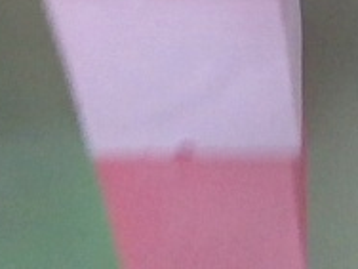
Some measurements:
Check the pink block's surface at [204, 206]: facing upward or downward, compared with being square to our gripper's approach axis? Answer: downward
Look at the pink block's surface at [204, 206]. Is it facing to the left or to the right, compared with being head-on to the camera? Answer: to the left
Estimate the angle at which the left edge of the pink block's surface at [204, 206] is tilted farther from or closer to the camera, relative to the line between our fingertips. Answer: 6° farther from the camera
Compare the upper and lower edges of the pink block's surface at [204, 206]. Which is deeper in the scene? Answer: the lower edge
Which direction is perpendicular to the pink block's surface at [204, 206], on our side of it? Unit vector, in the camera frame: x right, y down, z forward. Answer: x=-0.15, y=0.71, z=-0.68
